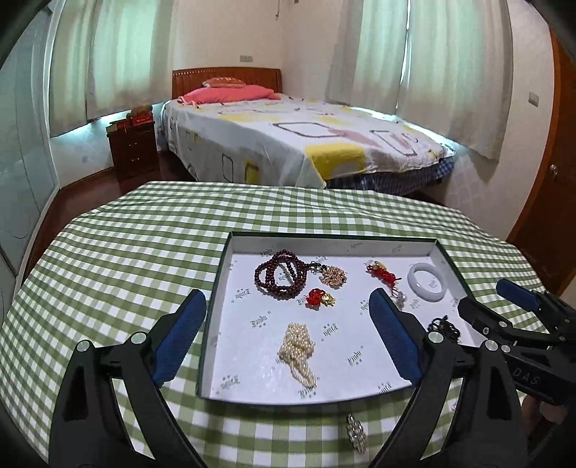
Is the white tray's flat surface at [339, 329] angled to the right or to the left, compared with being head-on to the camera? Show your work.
Normal (right, down, forward): x=0.07, y=-0.78, z=-0.62
Result: Right
